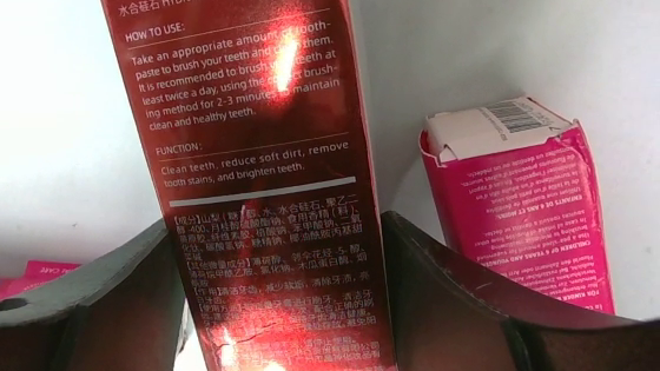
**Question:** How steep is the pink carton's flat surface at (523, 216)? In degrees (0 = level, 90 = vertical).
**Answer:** 7°

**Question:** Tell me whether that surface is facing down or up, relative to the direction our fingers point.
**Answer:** up

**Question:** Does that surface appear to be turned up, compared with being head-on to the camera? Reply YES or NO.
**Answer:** NO

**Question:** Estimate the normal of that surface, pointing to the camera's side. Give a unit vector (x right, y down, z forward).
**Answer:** (-0.14, 0.26, -0.95)

